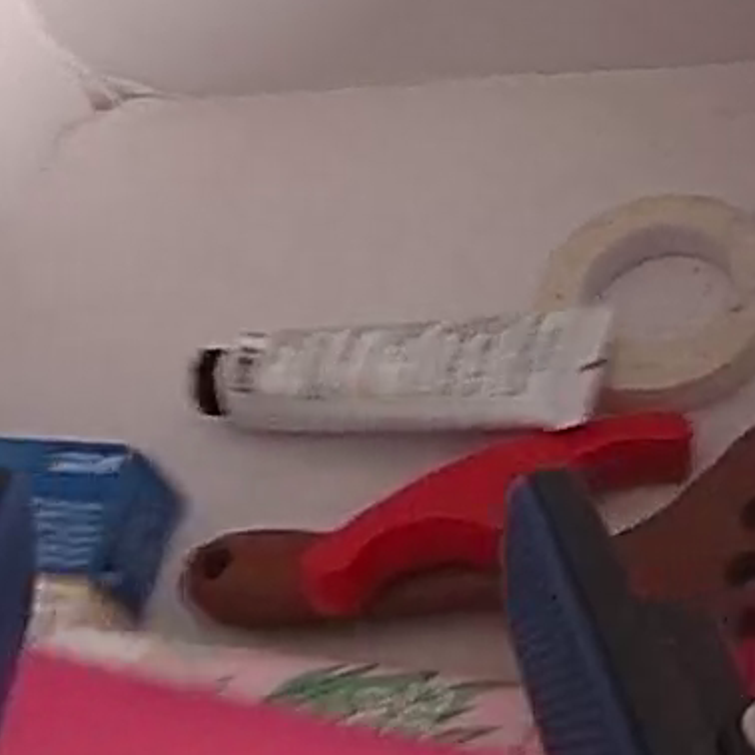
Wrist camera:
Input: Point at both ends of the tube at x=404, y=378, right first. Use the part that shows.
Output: x=617, y=368 and x=192, y=384
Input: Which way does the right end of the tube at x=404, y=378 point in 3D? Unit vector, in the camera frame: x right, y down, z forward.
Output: (0.91, -0.03, -0.42)
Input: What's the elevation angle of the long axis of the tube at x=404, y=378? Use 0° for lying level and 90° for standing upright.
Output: 1 deg.
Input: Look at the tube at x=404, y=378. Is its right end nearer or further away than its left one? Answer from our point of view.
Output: Nearer.
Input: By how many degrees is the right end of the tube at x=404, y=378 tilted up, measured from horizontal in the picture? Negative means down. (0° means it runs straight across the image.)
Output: 2
